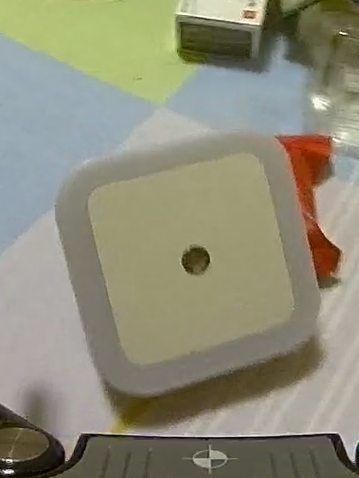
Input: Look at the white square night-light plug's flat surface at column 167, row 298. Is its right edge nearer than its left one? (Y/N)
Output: N
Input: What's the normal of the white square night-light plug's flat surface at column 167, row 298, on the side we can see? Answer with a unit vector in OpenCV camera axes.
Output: [0.21, 0.06, -0.98]
